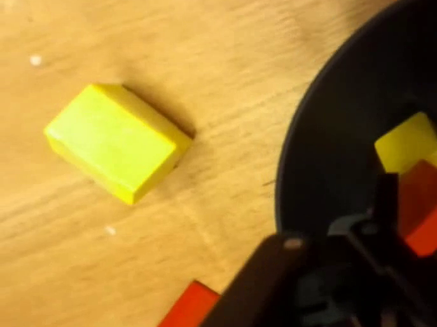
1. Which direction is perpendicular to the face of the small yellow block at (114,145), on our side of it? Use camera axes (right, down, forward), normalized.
x=-0.05, y=-0.04, z=-1.00
